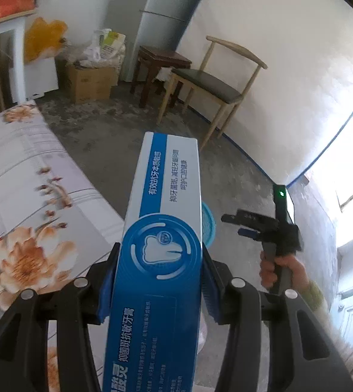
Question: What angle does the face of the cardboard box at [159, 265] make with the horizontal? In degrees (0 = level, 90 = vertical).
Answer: 11 deg

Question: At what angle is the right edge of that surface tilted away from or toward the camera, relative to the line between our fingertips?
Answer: Away from the camera by 3 deg

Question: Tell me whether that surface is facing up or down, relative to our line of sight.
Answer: Up

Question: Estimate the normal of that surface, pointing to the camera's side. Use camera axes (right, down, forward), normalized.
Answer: (0.16, -0.58, -0.80)

